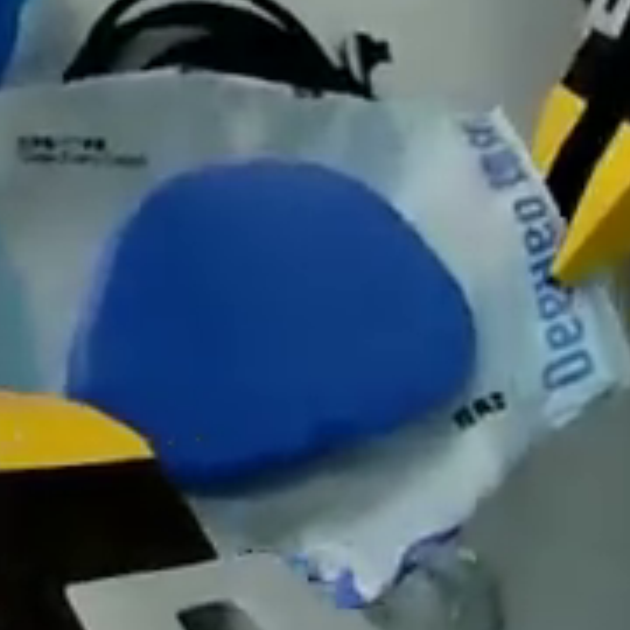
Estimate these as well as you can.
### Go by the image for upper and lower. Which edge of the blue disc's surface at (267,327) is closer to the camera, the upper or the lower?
The lower edge

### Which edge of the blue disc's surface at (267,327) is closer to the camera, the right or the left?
The left edge

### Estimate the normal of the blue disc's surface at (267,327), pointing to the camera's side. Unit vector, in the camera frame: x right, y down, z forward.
(0.51, -0.34, -0.79)

